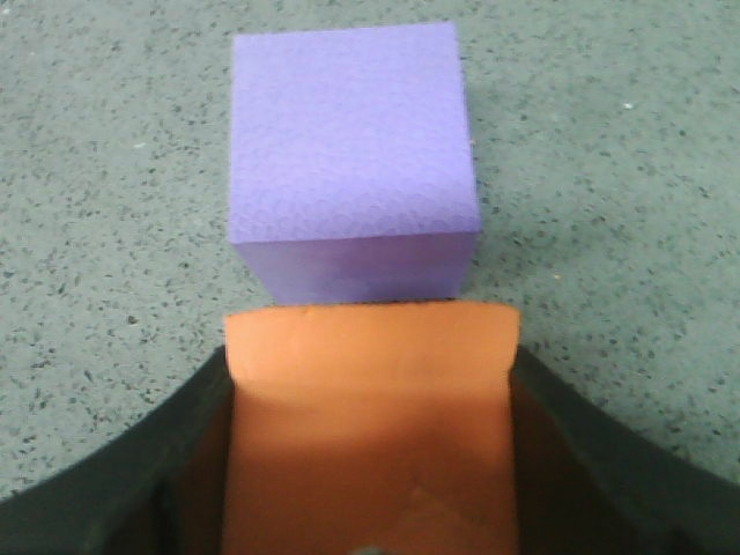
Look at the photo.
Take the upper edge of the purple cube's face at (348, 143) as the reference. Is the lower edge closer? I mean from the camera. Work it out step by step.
Normal (right, down, forward): [-0.06, -0.30, -0.95]
Result: yes
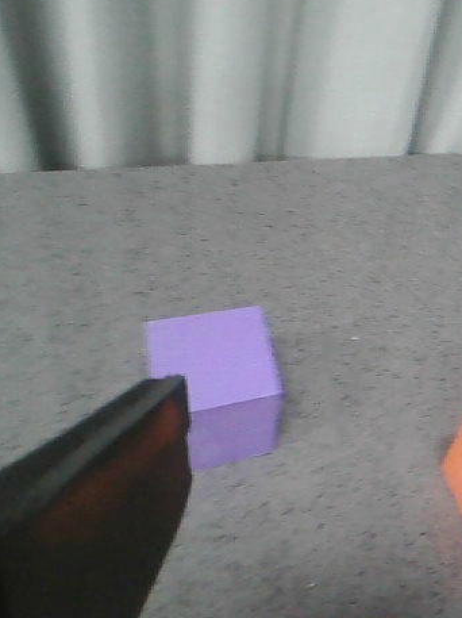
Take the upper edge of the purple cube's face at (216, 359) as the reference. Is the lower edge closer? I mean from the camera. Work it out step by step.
Normal (right, down, forward): [-0.02, -0.66, -0.75]
Result: yes
